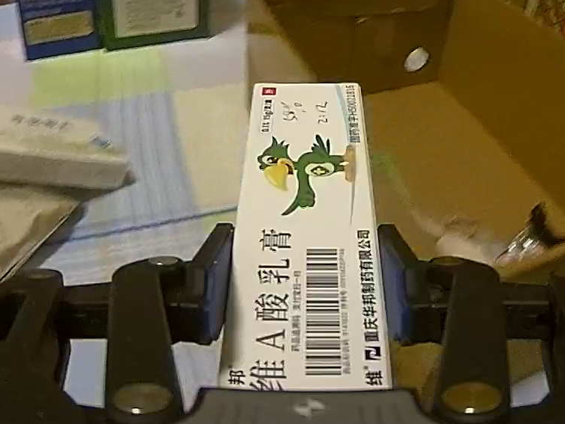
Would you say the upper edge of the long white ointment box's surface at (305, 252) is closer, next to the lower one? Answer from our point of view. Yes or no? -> no
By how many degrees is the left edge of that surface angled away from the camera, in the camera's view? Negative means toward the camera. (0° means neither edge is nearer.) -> 0
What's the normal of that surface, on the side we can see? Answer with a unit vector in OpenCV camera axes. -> x=-0.02, y=-0.65, z=-0.76
